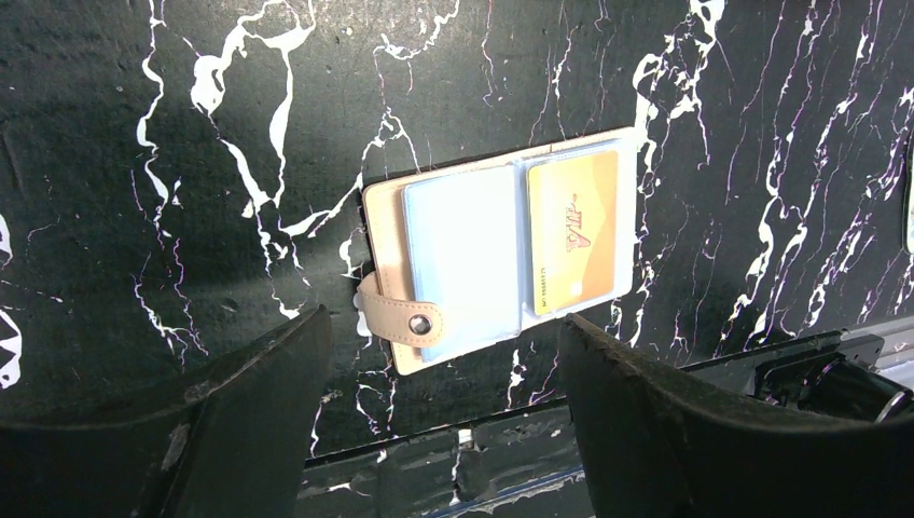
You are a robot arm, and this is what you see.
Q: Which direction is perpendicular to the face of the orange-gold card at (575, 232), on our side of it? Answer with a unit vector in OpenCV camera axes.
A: [0.40, 0.34, -0.85]
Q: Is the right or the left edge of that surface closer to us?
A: the left edge
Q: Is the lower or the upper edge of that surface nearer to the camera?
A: the upper edge
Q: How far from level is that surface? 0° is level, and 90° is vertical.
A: 2 degrees
